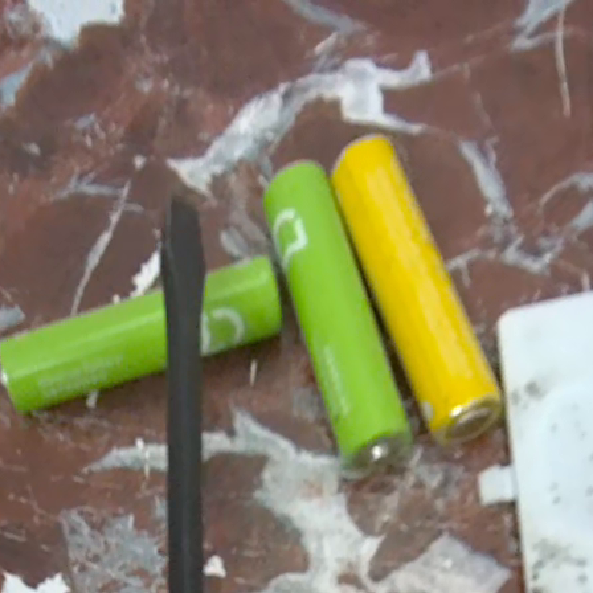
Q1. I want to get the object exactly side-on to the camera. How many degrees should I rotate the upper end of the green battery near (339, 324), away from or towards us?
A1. Turn it towards us by 33°.

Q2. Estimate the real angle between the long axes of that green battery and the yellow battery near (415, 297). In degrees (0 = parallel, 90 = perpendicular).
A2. 5°.

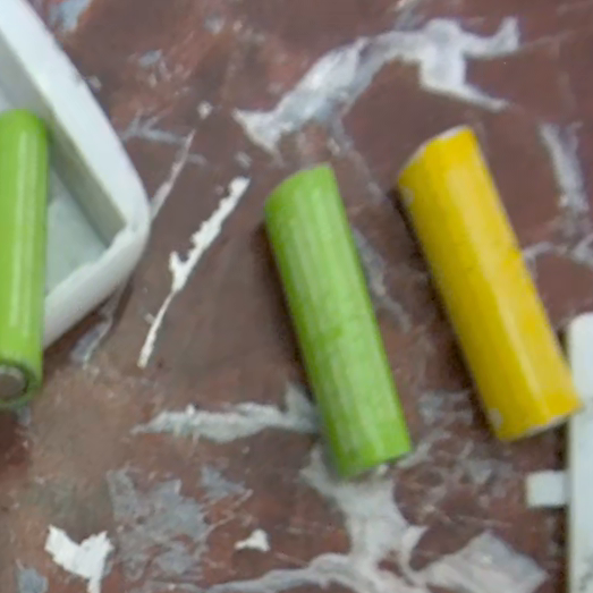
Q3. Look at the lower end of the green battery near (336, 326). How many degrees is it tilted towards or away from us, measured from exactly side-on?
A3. Towards by 15°.

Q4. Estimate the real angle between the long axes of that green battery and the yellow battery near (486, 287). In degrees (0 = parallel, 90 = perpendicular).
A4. 4°.

